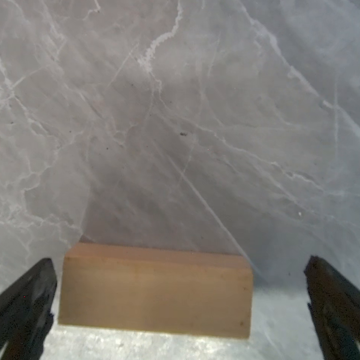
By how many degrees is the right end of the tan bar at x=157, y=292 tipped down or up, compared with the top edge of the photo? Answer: down by 4 degrees
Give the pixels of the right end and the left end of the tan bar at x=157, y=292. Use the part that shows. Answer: x=253, y=299 and x=57, y=286
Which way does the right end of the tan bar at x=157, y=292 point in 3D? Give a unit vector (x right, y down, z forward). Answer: (1.00, 0.07, 0.02)
